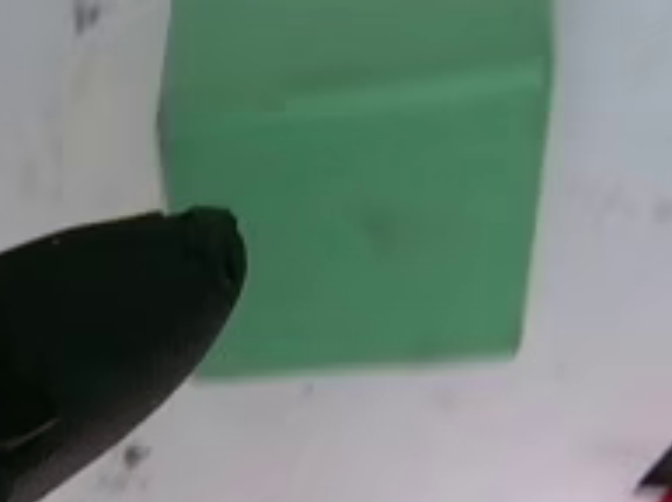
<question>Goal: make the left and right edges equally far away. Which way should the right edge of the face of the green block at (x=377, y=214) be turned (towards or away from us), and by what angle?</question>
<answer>Turn it towards us by 3 degrees</answer>
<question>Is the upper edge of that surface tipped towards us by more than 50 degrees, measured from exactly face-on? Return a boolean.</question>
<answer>False</answer>
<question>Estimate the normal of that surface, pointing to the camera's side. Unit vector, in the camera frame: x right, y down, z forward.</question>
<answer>(0.02, 0.65, -0.76)</answer>
